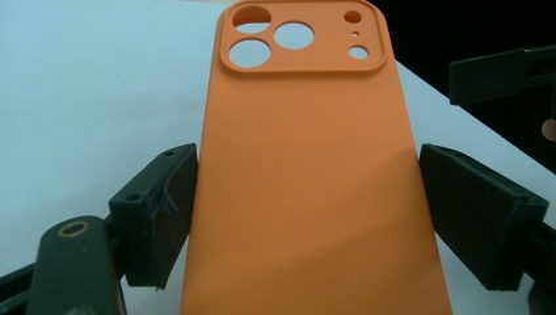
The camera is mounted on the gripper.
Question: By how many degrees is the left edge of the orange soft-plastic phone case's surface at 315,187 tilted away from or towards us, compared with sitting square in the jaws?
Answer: towards by 1 deg

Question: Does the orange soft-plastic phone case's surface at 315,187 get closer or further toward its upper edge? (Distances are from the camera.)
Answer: further

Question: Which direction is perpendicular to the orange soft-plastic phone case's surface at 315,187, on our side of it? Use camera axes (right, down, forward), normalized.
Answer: [0.02, -0.37, -0.93]

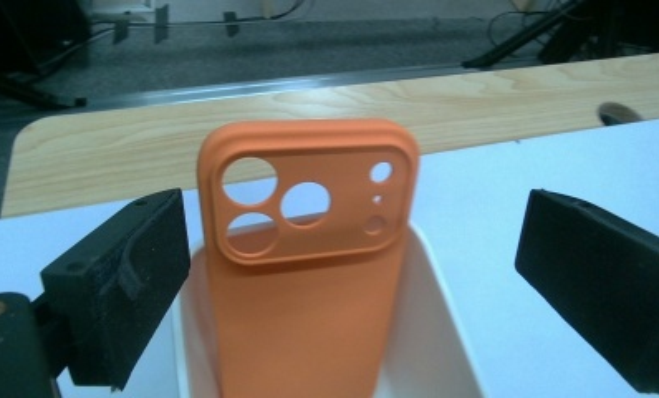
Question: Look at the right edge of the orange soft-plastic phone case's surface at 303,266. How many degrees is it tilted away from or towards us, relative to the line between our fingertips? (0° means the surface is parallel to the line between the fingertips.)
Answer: away by 9 deg

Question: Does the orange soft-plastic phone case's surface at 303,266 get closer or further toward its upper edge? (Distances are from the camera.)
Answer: closer

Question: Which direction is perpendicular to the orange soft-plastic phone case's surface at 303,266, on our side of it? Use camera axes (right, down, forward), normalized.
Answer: [0.18, 0.50, -0.85]

